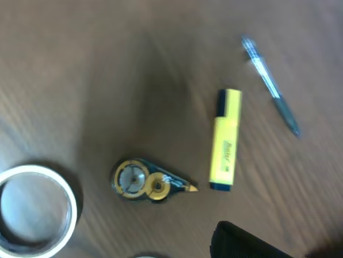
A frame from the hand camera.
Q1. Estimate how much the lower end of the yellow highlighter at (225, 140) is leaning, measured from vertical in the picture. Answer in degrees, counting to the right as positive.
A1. -7

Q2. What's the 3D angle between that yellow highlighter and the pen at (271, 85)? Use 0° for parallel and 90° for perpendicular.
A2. 39 degrees.

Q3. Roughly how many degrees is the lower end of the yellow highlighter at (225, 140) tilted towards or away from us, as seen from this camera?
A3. Towards by 8 degrees.

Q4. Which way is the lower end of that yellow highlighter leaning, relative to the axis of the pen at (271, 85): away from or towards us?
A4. Towards.

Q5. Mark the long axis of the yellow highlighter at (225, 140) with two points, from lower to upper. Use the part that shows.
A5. (219, 190) and (230, 89)

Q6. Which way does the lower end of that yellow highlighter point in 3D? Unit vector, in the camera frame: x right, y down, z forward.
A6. x=-0.12, y=0.98, z=-0.15

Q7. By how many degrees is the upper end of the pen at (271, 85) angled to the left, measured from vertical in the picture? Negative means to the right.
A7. 29

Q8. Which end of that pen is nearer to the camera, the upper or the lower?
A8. Upper.

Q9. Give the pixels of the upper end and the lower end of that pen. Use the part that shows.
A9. (244, 36) and (298, 136)

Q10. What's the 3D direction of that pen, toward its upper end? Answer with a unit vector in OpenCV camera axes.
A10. x=-0.48, y=-0.87, z=-0.14

